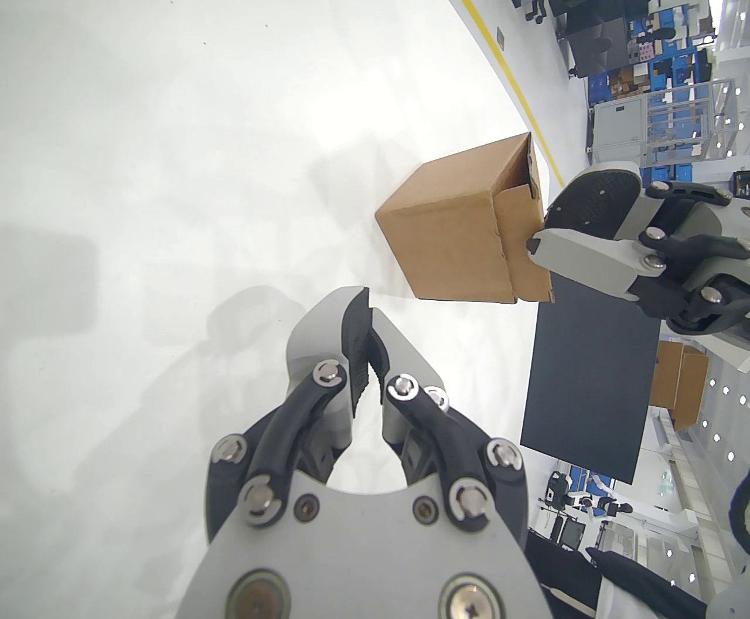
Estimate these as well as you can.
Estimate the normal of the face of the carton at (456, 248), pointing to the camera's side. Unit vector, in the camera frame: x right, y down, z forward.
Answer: x=-0.50, y=0.70, z=-0.51
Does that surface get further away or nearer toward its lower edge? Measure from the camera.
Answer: further away
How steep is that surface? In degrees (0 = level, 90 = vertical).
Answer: 89°
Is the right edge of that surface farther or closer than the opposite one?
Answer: closer
